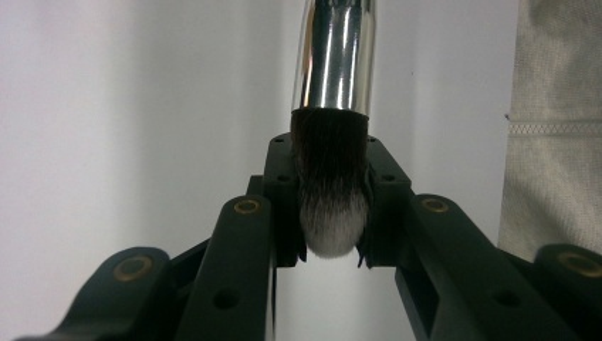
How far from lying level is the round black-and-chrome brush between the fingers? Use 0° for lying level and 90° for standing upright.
3°
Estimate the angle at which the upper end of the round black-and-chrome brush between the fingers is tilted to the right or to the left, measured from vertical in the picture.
to the right by 2°
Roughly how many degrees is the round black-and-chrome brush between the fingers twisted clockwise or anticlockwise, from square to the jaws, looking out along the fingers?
clockwise by 2°
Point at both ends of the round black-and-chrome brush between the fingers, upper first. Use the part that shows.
(337, 0) and (327, 256)
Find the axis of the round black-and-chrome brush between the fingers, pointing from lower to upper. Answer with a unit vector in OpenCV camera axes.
x=0.04, y=-1.00, z=-0.05
